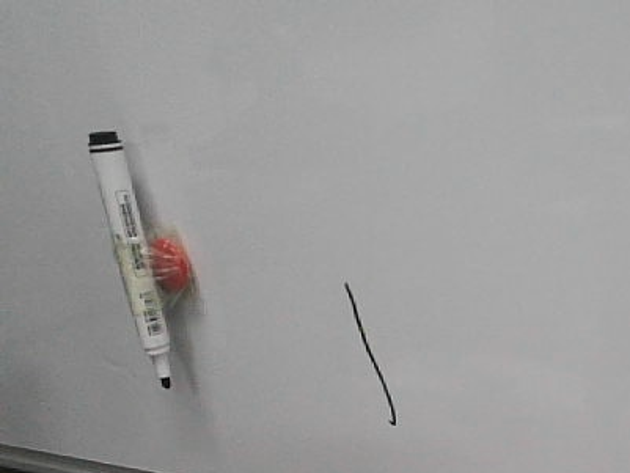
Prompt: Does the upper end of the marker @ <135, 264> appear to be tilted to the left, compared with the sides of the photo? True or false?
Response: true

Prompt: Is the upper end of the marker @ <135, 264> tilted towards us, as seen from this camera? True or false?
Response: true

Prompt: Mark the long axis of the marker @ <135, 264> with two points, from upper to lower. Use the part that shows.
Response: <101, 132> and <167, 387>

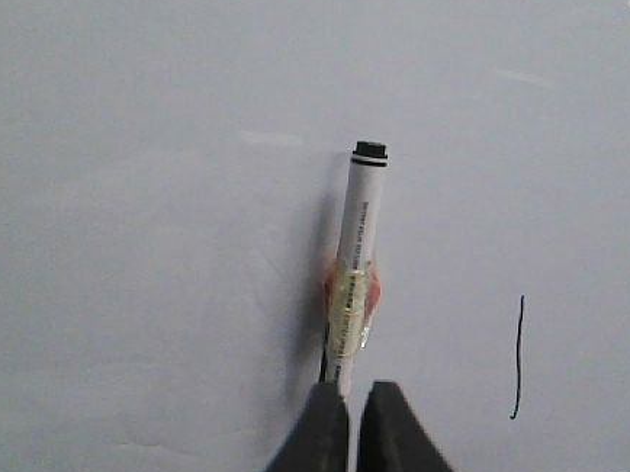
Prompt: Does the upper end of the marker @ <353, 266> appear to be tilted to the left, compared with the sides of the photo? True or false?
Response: false

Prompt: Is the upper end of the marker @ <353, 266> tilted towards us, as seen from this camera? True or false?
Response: true

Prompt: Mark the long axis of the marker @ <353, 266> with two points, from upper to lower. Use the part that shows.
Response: <371, 142> and <335, 394>

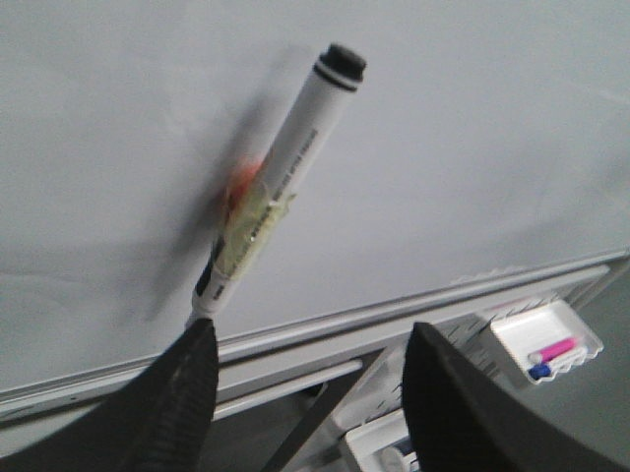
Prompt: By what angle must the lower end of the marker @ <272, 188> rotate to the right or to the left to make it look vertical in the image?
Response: turn it right by 30 degrees

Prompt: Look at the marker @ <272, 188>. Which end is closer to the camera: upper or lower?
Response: upper

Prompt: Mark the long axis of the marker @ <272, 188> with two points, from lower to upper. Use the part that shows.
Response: <194, 325> and <350, 50>

